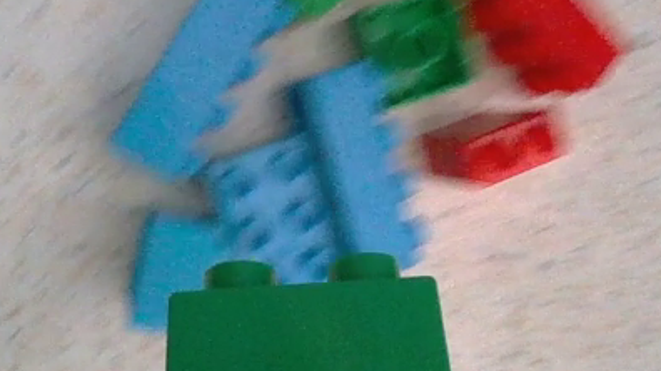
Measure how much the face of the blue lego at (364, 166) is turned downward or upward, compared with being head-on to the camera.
4° down
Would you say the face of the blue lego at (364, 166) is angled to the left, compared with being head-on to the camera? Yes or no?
no
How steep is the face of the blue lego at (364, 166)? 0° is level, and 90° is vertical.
0°
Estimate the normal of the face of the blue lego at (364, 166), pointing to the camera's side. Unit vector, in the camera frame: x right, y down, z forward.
[0.31, 0.09, -0.95]
